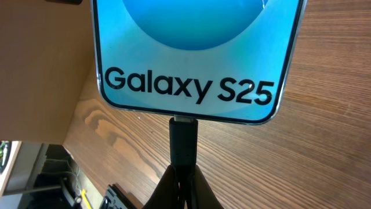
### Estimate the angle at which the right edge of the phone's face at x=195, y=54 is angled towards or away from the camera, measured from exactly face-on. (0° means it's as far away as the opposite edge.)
5 deg towards

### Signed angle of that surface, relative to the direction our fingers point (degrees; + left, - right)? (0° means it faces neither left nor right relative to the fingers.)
8

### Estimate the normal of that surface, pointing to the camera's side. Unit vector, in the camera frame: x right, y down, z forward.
[-0.13, 0.32, -0.94]

